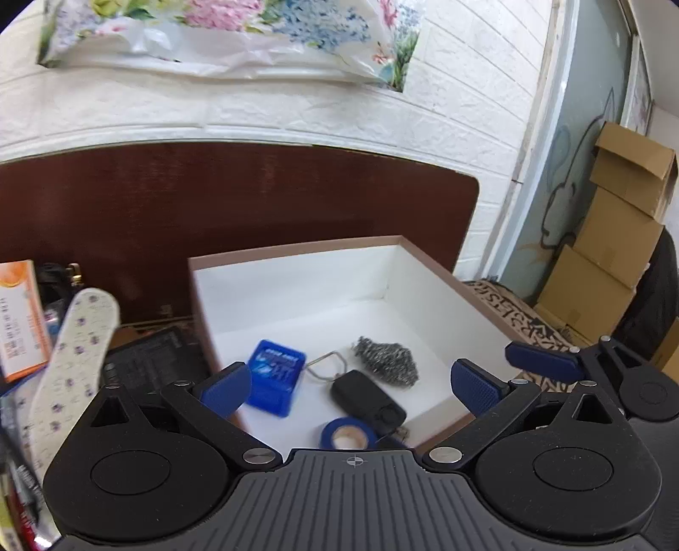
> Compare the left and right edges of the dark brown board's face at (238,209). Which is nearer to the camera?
the left edge
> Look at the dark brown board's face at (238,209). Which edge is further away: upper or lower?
the lower edge
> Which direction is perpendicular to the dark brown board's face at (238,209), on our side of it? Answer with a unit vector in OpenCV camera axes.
[0.49, 0.49, -0.72]
